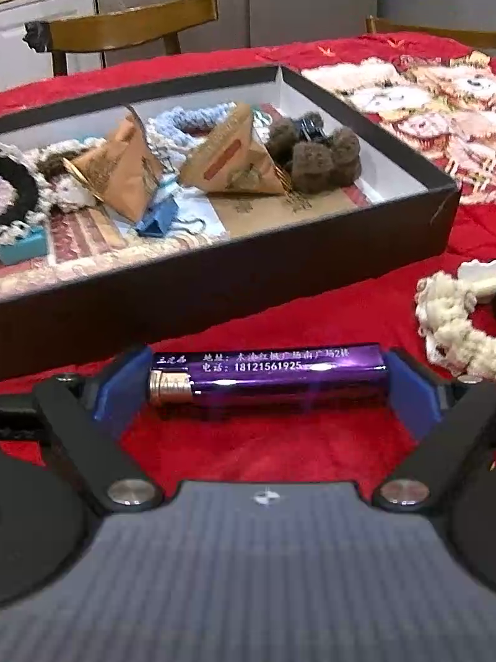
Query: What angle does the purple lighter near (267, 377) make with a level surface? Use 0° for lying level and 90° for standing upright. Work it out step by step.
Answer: Ends: right (386, 367); left (148, 381)
Axis, left to right (right, down, forward): x=1.00, y=-0.06, z=-0.01
Up: x=-0.03, y=-0.64, z=-0.77
Result: 1 degree
